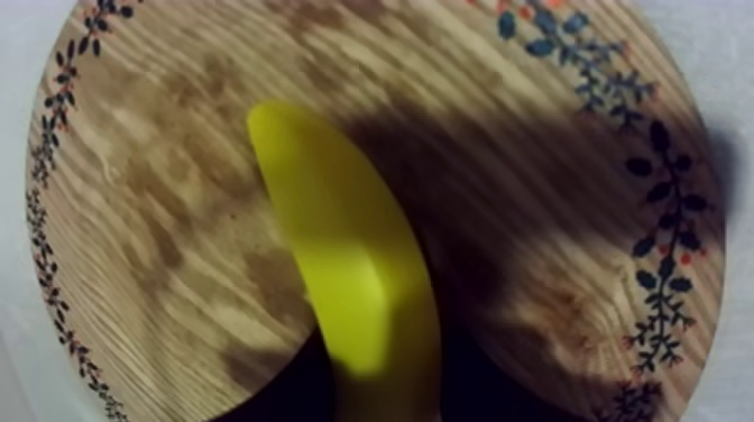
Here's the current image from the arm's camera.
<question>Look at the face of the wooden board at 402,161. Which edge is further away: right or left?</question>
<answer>Left</answer>
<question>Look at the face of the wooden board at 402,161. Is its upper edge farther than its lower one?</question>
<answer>Nope</answer>
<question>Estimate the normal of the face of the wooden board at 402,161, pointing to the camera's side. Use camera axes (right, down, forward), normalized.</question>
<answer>[-0.31, 0.28, -0.91]</answer>
